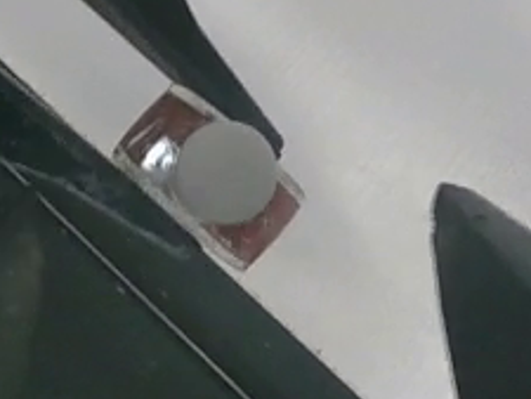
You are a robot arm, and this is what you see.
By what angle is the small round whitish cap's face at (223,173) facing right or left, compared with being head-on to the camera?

Right by 1°.

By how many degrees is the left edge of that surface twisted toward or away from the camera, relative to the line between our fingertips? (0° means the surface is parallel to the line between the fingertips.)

Toward by 3°.

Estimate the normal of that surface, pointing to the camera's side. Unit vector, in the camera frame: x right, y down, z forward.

[0.06, 0.01, -1.00]

